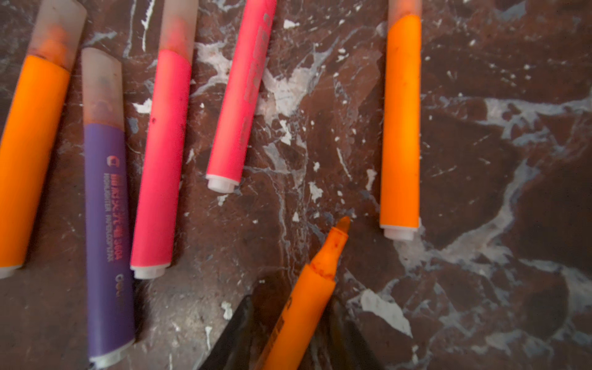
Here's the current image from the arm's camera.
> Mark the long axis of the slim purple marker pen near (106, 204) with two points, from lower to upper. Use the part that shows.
(113, 364) and (100, 50)
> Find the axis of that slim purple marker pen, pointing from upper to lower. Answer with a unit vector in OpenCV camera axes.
[0.15, 0.98, -0.13]
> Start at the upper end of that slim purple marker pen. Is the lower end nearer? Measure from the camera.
Yes
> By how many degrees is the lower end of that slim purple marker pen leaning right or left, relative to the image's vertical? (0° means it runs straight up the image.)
2 deg right
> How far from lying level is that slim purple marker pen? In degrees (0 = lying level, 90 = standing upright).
0 deg
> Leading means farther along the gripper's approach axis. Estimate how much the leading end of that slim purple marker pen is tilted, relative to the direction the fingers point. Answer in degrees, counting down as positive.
-56
